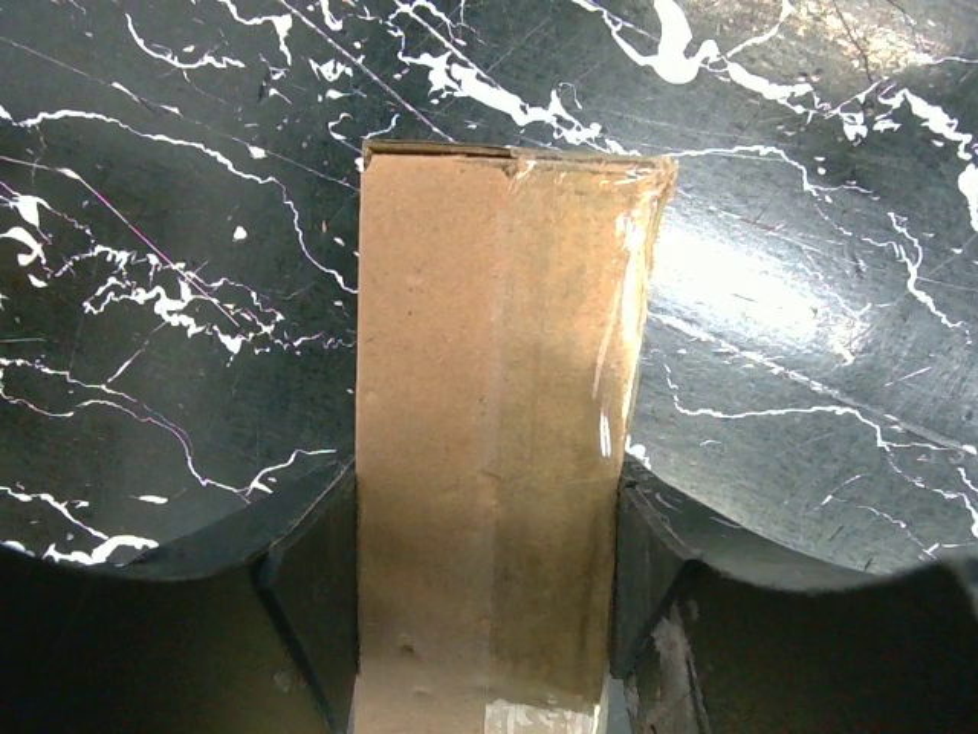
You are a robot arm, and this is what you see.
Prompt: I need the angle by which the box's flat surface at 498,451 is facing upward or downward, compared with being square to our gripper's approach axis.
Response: upward by 39 degrees

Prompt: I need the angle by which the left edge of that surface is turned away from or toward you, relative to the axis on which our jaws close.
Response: away from me by 4 degrees

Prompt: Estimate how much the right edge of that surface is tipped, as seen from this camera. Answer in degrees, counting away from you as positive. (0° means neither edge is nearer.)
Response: -4

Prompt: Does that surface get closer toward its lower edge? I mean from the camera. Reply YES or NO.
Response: NO

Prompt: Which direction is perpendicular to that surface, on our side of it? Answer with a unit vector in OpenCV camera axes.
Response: [-0.07, 0.17, -0.98]

